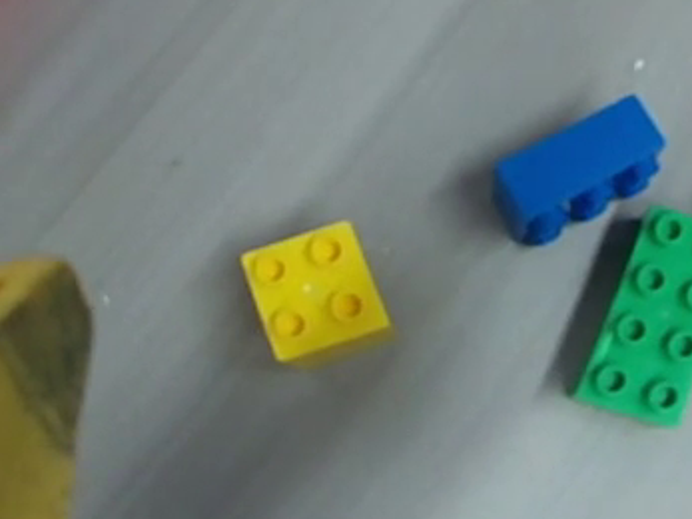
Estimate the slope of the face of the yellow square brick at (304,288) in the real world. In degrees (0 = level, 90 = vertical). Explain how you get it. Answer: Normal (right, down, forward): [-0.14, -0.16, -0.98]
Up: [-0.12, -0.19, -0.97]
Result: 2 degrees
